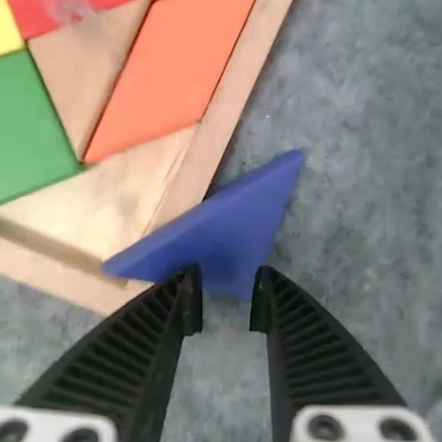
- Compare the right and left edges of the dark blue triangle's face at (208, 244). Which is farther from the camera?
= The right edge
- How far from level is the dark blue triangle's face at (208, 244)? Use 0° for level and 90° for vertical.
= 19 degrees
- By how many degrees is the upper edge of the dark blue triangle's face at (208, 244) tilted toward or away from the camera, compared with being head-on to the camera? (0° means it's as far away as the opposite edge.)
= 26 degrees toward the camera
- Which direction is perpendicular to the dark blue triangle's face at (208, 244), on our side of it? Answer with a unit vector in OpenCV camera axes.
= (0.23, 0.38, -0.89)
